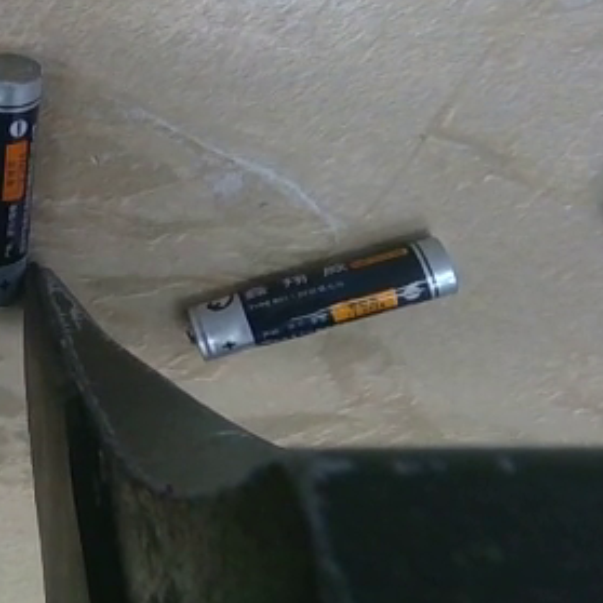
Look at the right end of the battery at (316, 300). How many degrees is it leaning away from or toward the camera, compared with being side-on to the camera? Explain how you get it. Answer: Ends: right (452, 262); left (190, 335)
Axis, left to right (right, down, forward): x=0.95, y=-0.30, z=0.03
Result: Away by 3°
